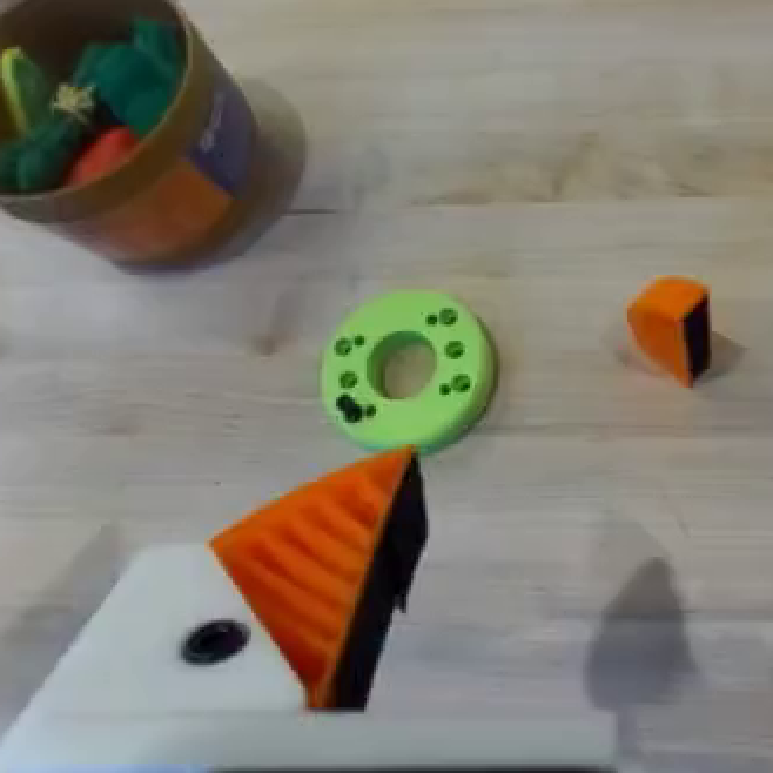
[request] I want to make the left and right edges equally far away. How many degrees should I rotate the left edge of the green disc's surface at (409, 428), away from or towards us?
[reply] Turn it 21 degrees towards us
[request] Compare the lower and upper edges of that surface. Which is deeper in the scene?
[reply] The upper edge
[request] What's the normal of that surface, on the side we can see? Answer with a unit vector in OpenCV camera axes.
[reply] (-0.37, -0.31, -0.88)
